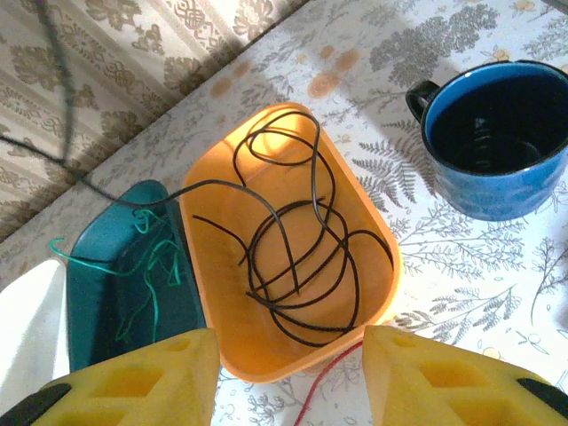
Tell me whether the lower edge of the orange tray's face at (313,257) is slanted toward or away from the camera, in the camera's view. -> Toward the camera
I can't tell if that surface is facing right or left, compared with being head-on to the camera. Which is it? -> Left
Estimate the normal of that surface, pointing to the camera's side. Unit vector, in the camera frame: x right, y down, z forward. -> [-0.47, -0.39, -0.79]
